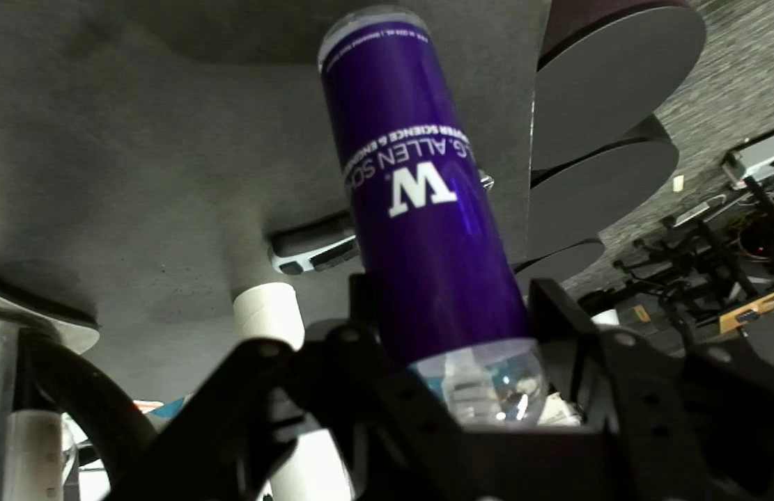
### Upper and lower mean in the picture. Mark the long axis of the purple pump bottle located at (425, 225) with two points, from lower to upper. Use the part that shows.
(488, 438) and (361, 9)

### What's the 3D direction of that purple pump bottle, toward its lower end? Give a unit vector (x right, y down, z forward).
x=0.24, y=0.91, z=-0.35

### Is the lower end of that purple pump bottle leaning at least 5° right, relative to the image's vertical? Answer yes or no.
yes

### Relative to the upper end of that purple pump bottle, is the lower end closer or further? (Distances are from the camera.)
closer

